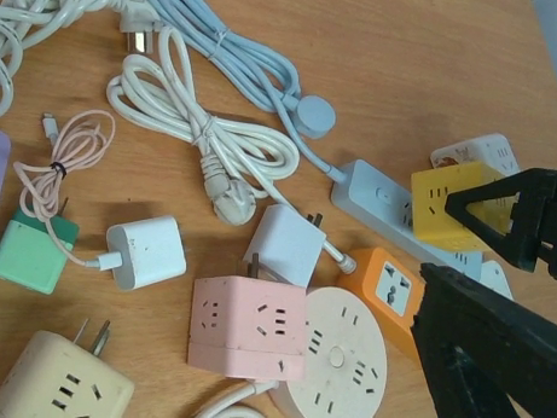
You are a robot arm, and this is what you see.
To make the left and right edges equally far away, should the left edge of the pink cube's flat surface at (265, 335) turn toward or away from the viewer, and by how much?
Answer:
turn it 35 deg away from the viewer
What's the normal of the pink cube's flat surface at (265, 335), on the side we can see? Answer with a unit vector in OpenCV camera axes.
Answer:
x=0.59, y=-0.18, z=-0.78
